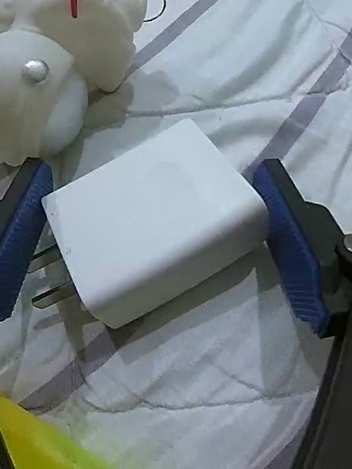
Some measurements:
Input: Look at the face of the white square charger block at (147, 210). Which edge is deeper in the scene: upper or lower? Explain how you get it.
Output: Normal (right, down, forward): x=-0.14, y=-0.40, z=-0.90
Result: The upper edge
